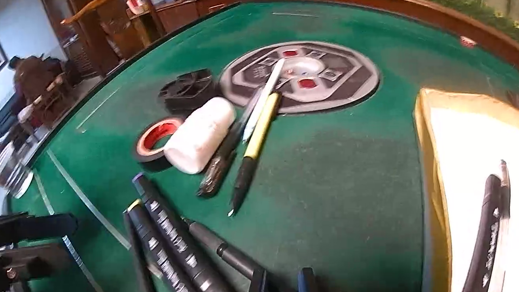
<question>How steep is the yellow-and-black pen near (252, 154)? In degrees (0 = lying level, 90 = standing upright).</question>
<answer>2 degrees</answer>
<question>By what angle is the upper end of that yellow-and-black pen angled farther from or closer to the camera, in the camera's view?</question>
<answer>40 degrees farther</answer>
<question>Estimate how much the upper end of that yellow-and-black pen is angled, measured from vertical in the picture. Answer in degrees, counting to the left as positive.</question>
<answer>-20</answer>
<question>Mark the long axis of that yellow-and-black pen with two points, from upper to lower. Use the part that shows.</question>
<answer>(276, 92) and (231, 217)</answer>
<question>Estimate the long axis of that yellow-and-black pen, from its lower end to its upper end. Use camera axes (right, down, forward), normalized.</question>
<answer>x=0.25, y=-0.73, z=0.63</answer>
